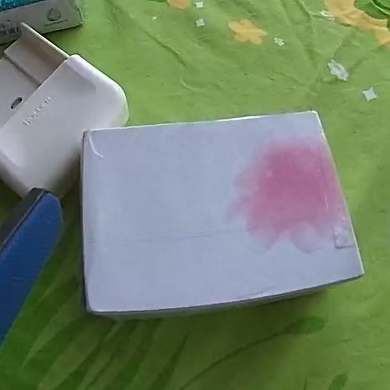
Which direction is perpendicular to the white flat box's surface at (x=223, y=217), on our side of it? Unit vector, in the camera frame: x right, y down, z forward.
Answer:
[0.00, -0.34, -0.94]
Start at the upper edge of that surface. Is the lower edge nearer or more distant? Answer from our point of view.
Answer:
nearer
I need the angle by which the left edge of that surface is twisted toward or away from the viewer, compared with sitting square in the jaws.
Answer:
toward the viewer by 4 degrees
